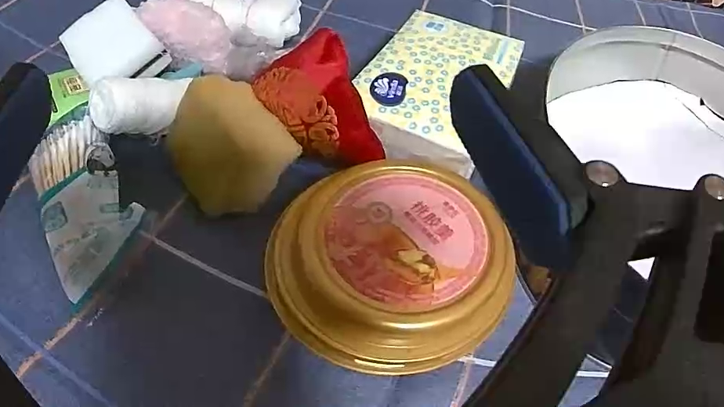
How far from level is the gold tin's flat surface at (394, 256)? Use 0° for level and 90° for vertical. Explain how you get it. Normal (right, down, forward): x=0.15, y=-0.58, z=-0.80
Up: x=0.16, y=-0.57, z=-0.80
Result: 1 degree
